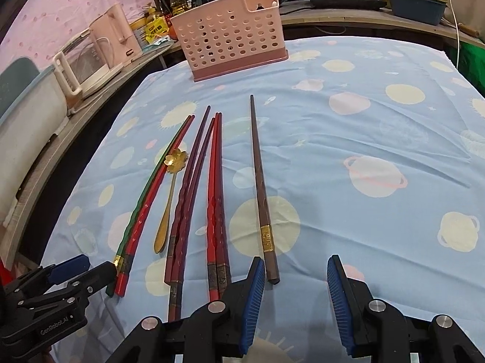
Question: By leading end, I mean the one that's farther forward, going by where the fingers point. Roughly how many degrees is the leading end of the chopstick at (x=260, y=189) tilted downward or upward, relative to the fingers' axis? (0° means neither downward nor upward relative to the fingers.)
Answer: 40 degrees up

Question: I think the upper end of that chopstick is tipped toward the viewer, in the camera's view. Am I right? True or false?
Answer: false

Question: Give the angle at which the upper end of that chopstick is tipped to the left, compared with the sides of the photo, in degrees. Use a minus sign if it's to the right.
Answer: 7

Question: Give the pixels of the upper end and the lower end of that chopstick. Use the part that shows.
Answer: (x=251, y=95) and (x=274, y=284)

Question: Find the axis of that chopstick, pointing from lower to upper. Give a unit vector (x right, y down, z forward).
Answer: (-0.04, -0.73, 0.69)

